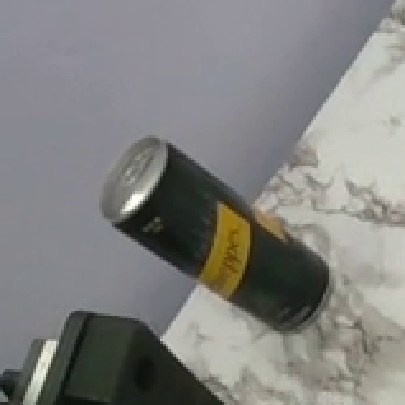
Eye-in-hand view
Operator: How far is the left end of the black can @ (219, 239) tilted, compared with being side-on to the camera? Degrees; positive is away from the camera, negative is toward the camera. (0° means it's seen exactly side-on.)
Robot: -32
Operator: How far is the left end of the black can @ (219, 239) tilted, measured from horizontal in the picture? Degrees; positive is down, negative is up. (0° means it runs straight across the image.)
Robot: -36
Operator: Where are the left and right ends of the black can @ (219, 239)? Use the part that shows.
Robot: (117, 164) and (318, 311)
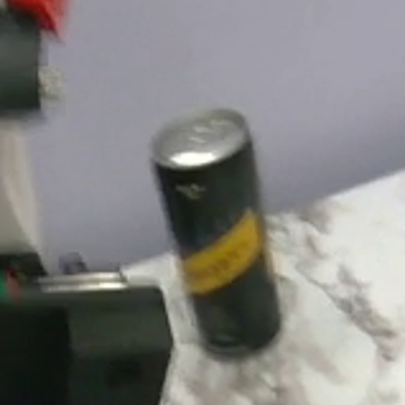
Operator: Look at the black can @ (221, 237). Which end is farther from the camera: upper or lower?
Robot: lower
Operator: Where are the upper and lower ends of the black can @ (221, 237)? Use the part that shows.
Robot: (191, 116) and (249, 353)
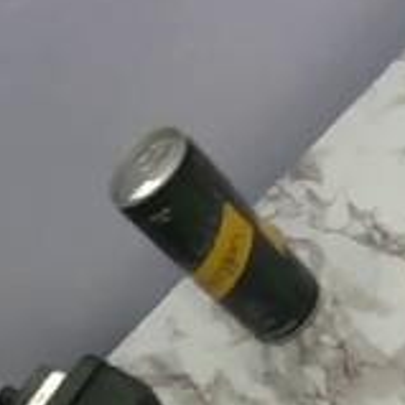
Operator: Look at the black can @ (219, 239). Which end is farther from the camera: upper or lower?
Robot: lower
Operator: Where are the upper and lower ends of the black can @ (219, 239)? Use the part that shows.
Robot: (133, 148) and (301, 328)
